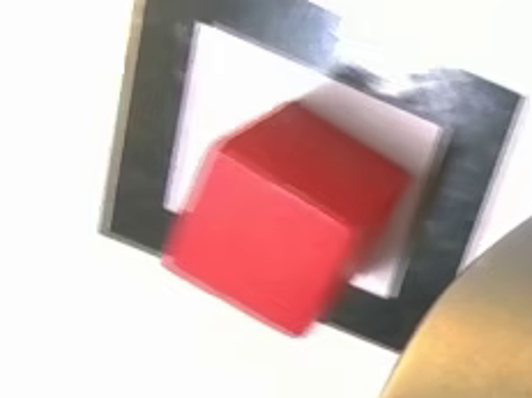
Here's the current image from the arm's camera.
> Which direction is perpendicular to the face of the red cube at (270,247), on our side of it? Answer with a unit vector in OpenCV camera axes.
[-0.45, 0.37, -0.81]
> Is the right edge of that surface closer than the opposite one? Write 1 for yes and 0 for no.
1
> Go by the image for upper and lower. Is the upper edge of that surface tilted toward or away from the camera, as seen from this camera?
Toward.
